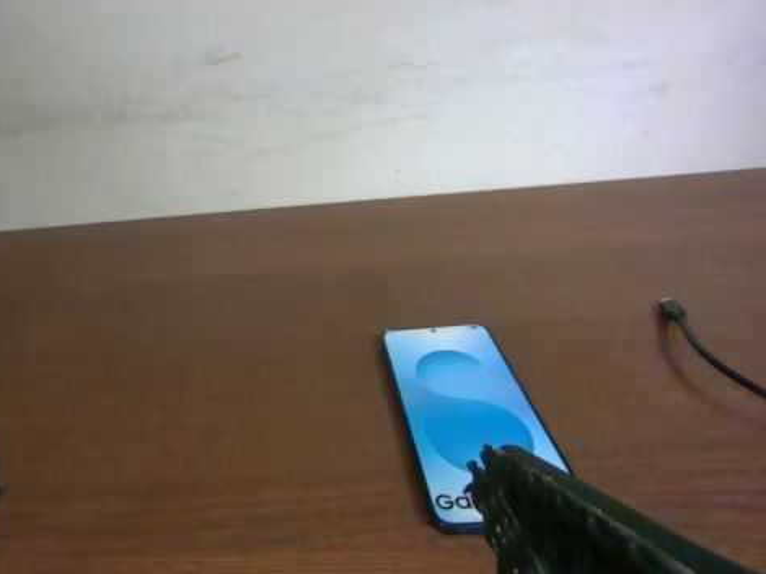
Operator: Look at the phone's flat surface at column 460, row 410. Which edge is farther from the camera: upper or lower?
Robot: upper
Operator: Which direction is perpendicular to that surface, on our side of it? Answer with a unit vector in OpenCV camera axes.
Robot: [0.01, -0.84, -0.54]
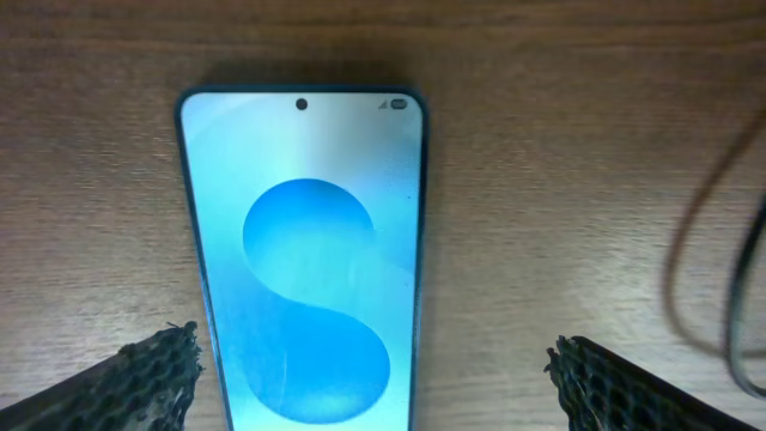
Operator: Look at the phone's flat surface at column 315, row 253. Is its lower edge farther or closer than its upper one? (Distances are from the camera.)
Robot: farther
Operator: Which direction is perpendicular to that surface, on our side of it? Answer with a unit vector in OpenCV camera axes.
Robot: [0.04, 0.34, -0.94]
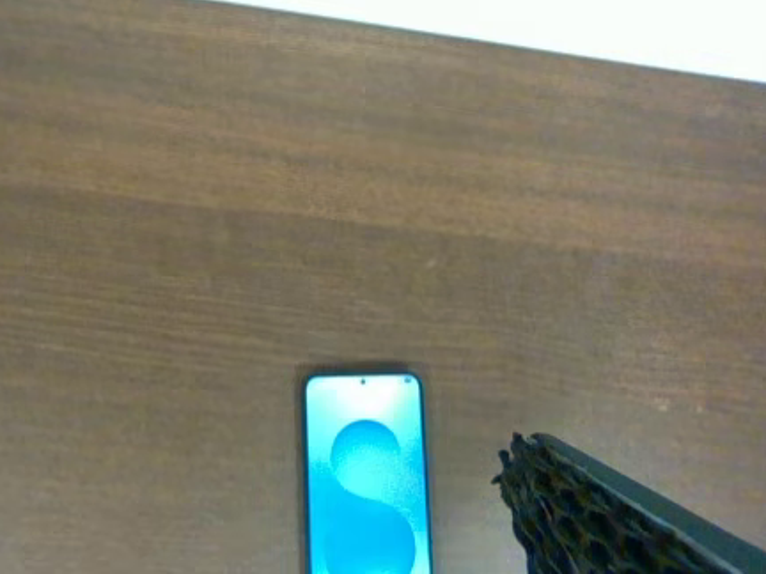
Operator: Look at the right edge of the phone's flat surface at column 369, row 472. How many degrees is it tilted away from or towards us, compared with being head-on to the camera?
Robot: away by 16 degrees
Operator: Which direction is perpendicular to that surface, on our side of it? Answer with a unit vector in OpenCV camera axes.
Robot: [0.30, -0.12, -0.95]
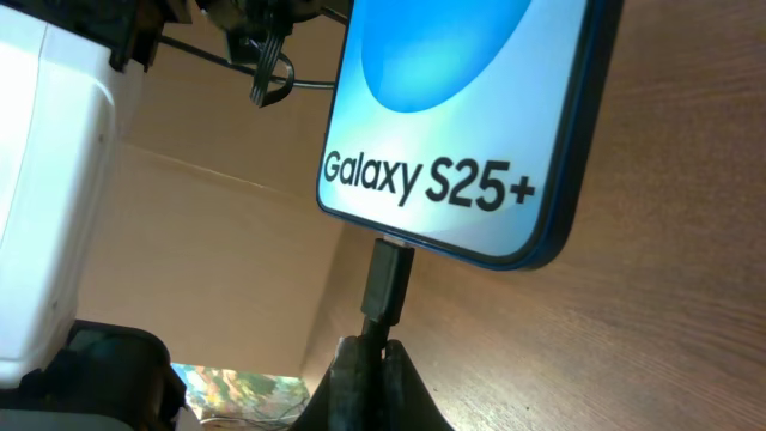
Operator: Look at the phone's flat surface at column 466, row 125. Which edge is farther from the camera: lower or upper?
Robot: upper
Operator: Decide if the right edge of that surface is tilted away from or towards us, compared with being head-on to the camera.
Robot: towards
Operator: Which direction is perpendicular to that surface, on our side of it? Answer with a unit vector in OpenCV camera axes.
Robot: [-0.73, -0.11, -0.67]
